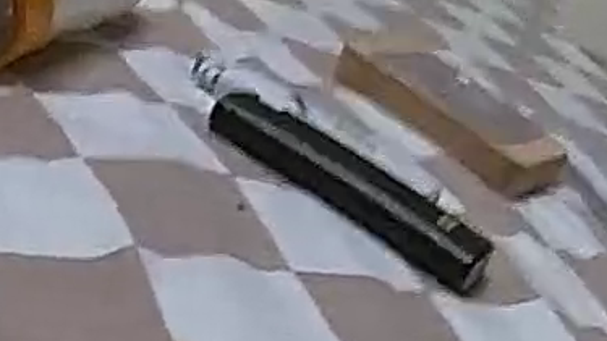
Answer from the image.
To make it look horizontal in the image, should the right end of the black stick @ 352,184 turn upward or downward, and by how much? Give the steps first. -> Ends: right 485,280; left 211,99
Result: Turn it 34 degrees upward.
